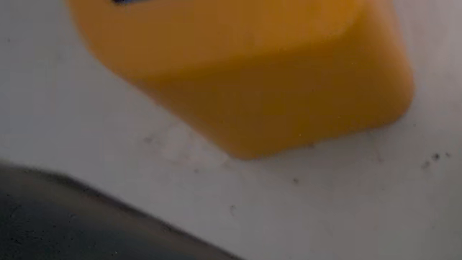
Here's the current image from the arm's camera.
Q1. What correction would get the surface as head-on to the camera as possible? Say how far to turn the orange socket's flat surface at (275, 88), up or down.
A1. Turn it 57° up.

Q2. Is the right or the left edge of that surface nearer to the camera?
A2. The left edge.

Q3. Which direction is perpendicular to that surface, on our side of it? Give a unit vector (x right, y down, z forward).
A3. (0.14, 0.86, -0.50)

